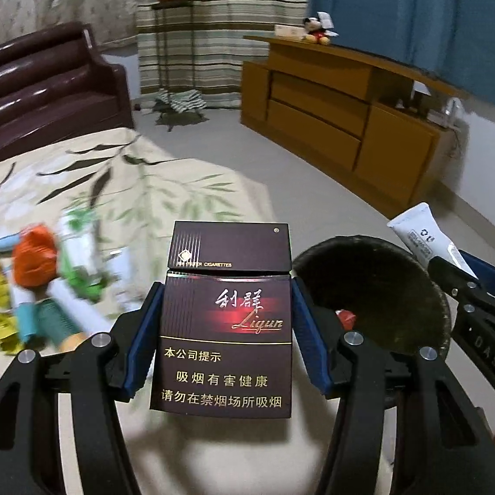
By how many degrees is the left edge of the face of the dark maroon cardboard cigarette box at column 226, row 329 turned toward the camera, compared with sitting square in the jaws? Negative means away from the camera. -2
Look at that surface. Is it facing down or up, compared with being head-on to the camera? Up.
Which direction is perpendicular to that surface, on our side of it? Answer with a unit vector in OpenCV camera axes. [0.04, -0.46, -0.89]
